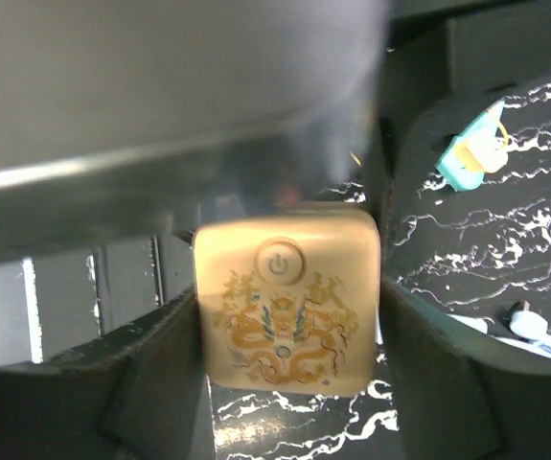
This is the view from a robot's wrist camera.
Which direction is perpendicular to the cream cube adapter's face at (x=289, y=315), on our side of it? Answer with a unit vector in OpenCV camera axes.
x=-0.19, y=0.16, z=-0.97
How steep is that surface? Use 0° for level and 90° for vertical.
19°
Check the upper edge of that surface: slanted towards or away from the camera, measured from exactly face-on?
Towards
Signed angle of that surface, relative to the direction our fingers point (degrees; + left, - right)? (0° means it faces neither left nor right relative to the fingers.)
9
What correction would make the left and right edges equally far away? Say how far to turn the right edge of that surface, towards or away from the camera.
Turn it 9° away from the camera
